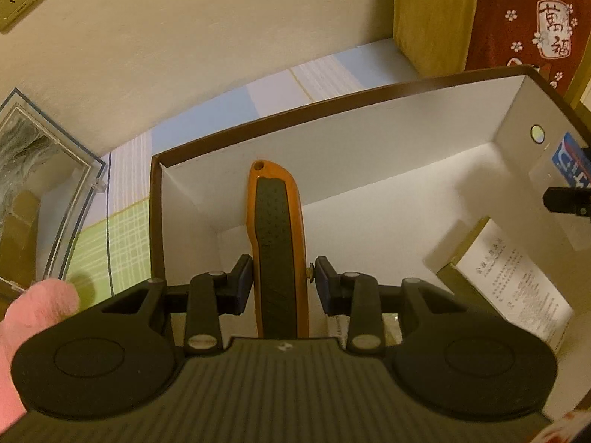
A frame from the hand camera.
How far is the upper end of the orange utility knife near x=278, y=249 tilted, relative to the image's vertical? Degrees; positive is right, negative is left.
-4
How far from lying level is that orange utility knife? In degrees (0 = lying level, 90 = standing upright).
7°
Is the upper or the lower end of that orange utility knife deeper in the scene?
the upper end
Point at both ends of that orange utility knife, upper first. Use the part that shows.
x=272, y=159 and x=284, y=339
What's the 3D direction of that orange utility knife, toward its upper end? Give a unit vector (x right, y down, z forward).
(-0.08, -0.94, 0.33)
